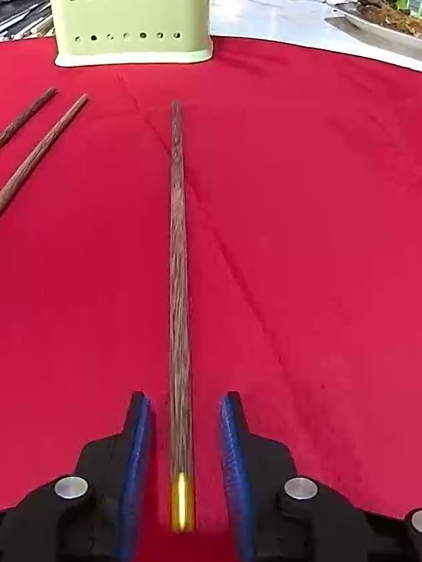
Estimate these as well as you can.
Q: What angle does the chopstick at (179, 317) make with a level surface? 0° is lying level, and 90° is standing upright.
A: 0°
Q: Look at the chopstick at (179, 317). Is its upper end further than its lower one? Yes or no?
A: Yes
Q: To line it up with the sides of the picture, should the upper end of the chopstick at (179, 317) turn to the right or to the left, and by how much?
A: Turn it right by 1°
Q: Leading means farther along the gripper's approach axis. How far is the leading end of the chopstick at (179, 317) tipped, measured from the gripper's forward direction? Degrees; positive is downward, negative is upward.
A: -38
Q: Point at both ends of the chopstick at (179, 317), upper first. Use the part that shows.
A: (176, 102) and (183, 533)
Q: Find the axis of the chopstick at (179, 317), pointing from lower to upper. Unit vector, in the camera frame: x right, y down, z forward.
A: (-0.06, -0.77, 0.64)
